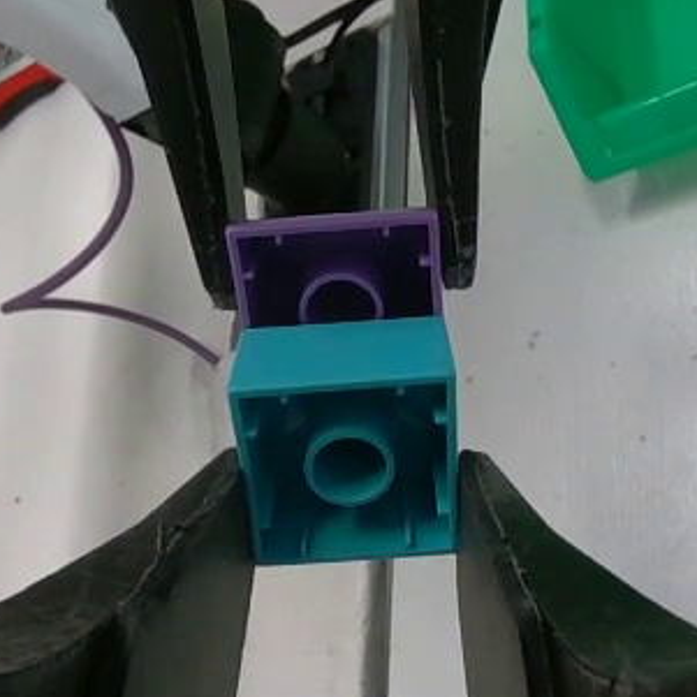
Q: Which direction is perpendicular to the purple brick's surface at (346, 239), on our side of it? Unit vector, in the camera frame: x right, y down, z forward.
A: (-0.03, 0.62, -0.79)
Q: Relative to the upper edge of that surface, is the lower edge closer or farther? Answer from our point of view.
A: Farther.
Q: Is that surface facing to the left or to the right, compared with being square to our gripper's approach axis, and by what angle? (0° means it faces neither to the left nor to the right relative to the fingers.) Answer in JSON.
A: {"direction": "right", "degrees": 1}
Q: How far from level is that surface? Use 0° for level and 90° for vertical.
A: 67 degrees.
